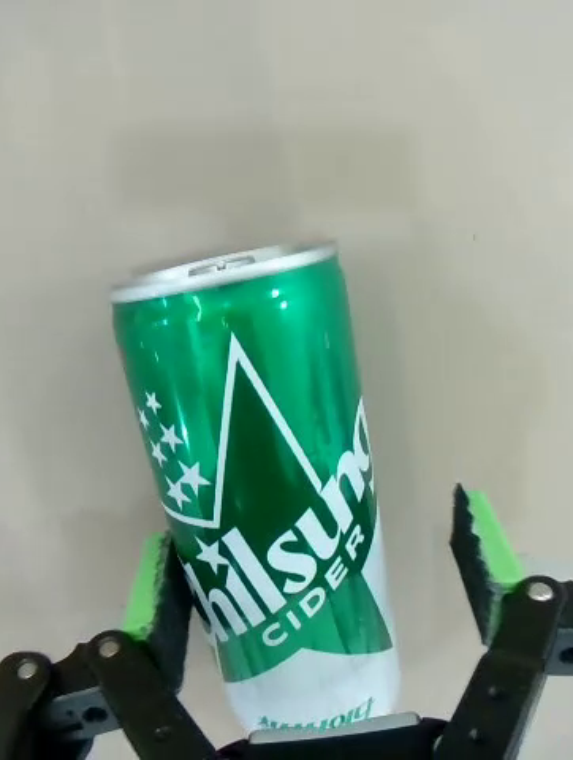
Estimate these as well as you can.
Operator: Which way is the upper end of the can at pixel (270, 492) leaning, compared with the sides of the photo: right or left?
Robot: Left
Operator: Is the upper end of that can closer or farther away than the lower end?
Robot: Closer
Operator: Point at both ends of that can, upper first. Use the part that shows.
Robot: (224, 254) and (320, 730)
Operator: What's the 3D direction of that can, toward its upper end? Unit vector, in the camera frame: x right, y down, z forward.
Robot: x=-0.17, y=-0.96, z=-0.21
